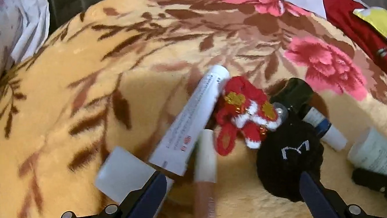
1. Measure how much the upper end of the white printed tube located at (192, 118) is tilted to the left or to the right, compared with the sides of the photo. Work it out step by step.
Ends: upper (223, 66); lower (163, 170)
Result: 30° right.
